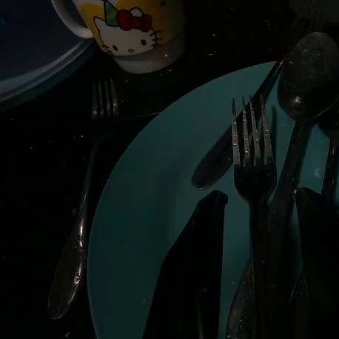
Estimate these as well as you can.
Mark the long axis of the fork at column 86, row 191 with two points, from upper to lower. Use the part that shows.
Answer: column 111, row 80 and column 58, row 318
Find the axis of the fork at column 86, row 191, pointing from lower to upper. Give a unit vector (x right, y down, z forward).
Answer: [0.02, -0.80, 0.60]
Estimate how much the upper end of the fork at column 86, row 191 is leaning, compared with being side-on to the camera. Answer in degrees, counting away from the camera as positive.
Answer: 36
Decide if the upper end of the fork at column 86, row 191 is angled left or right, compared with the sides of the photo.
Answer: Right
